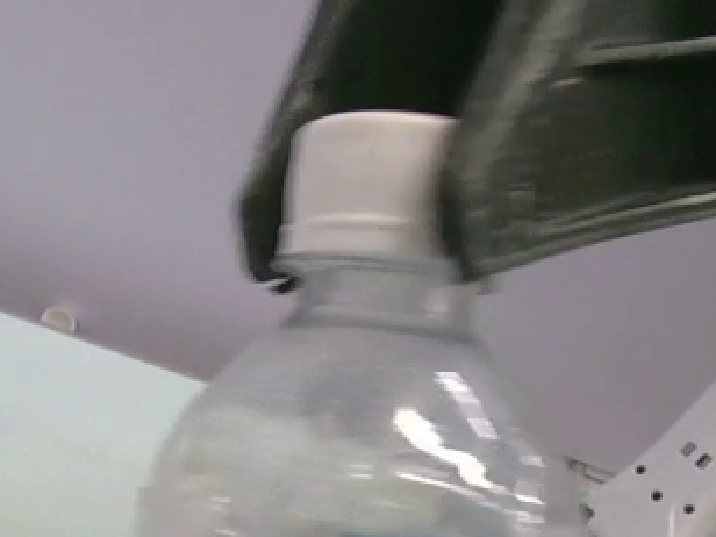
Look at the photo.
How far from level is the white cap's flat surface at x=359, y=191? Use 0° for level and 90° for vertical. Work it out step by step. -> Normal (right, down, forward): (-0.61, -0.10, -0.79)
Up: (0.27, -0.87, -0.42)
Result: 75 degrees
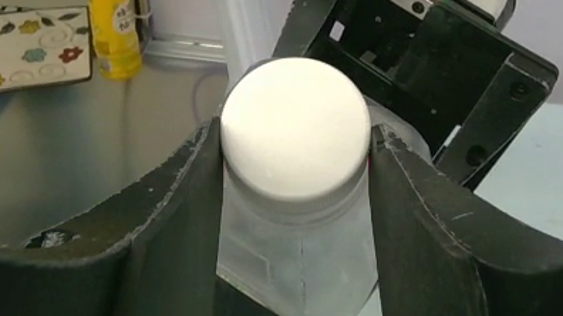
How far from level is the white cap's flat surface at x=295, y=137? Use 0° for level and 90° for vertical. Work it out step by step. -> Normal (right, down, forward): (-0.04, -0.40, -0.92)
Up: (0.04, -0.66, -0.75)
Result: 19 degrees
